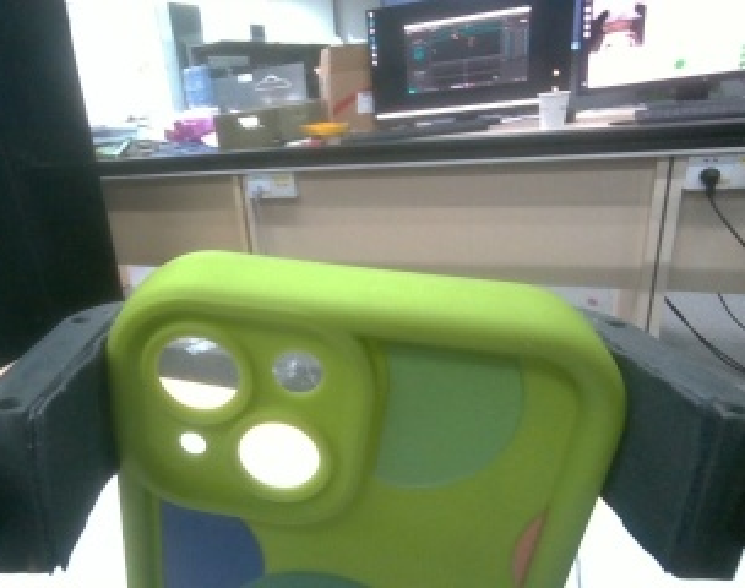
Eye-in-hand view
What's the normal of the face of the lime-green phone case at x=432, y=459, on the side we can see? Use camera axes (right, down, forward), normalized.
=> [0.06, 0.28, -0.96]
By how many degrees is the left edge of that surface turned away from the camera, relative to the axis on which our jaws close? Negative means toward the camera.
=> 5
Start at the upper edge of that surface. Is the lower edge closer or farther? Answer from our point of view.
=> farther
